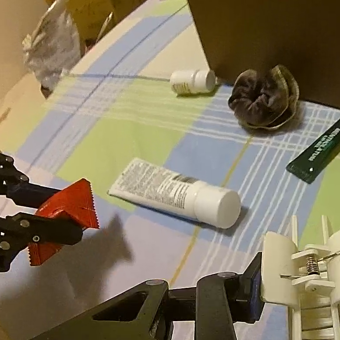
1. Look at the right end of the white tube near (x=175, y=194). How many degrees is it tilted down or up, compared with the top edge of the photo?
Down by 19°.
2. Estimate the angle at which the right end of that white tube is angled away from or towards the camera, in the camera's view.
Towards by 51°.
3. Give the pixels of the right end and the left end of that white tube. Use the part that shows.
(x=239, y=215) and (x=113, y=171)
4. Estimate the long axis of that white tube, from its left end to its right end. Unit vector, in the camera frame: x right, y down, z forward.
(0.62, 0.17, -0.77)
